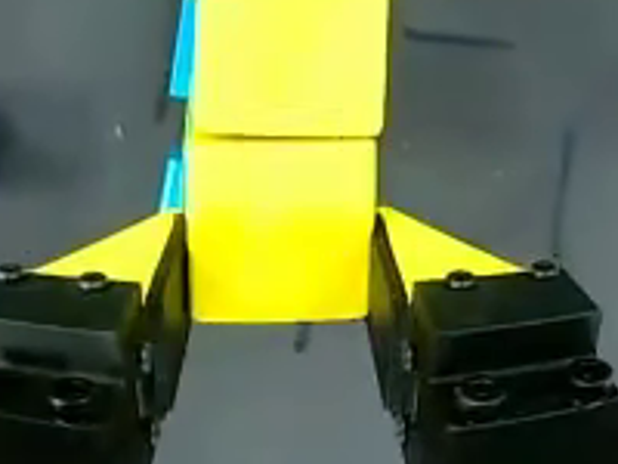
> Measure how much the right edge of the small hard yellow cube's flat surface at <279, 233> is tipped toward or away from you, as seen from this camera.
Away by 3 deg
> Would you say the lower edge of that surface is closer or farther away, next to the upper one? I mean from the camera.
Farther away
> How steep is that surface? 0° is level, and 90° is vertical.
5 deg
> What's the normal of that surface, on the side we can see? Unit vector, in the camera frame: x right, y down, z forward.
x=0.10, y=0.19, z=-0.98
